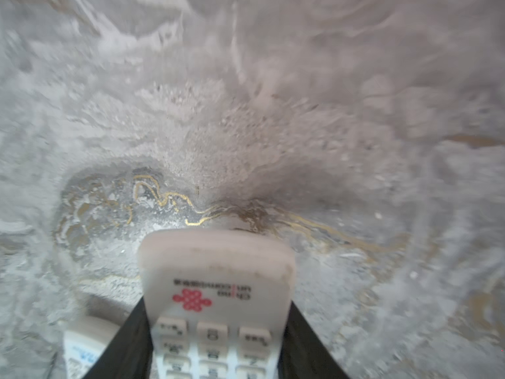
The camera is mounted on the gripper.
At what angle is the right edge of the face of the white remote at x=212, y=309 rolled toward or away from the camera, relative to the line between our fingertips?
toward the camera by 8°
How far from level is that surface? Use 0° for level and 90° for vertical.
6°
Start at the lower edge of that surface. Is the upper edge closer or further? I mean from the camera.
closer
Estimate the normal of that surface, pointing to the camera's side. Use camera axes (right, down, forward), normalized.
x=0.04, y=0.39, z=-0.92
